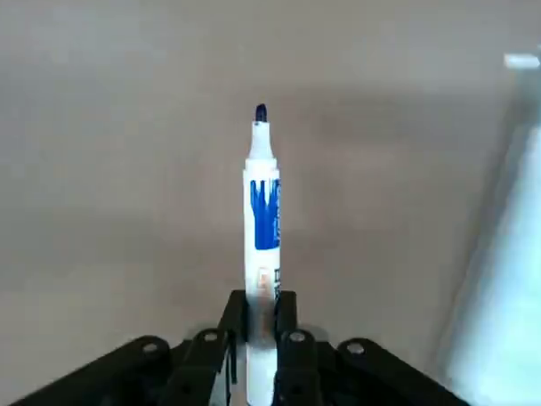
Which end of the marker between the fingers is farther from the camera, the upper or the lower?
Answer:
Lower.
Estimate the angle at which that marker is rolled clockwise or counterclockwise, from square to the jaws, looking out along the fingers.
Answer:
0 degrees.
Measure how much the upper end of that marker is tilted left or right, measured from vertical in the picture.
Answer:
0 degrees.
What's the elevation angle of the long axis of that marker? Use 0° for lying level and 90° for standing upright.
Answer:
14 degrees.
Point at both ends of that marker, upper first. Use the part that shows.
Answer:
column 261, row 104 and column 262, row 405
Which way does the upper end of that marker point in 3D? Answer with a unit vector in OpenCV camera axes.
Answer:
[0.00, -0.99, -0.12]
